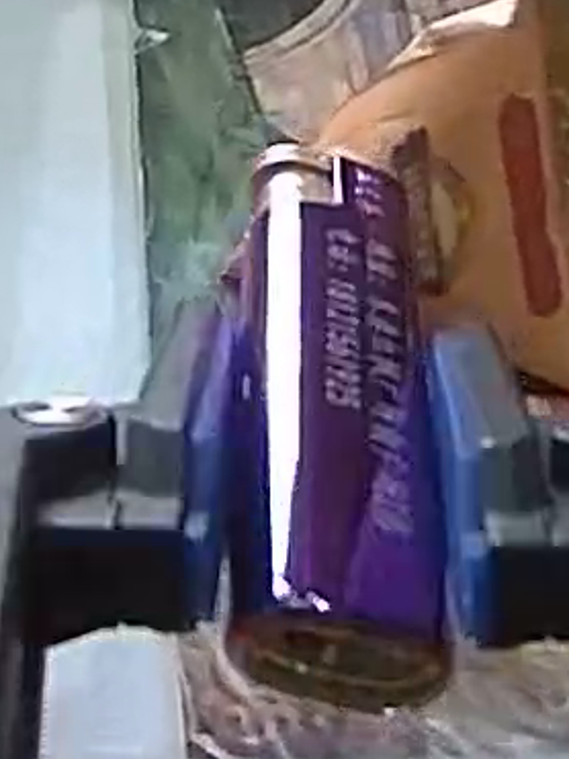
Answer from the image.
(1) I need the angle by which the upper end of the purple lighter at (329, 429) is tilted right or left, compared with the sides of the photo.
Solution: 1 degree left
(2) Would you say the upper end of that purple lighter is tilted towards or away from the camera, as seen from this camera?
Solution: Away
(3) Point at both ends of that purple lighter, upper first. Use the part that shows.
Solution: (322, 146) and (336, 710)
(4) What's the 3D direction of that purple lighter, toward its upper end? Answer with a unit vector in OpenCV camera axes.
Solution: [0.00, -0.72, 0.70]
